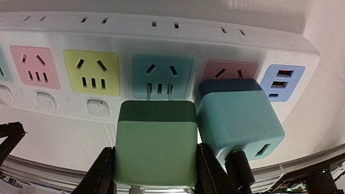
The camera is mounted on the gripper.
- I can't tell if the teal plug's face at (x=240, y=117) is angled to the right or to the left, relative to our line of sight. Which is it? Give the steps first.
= Normal (right, down, forward): [0.07, -0.61, -0.79]
Result: right
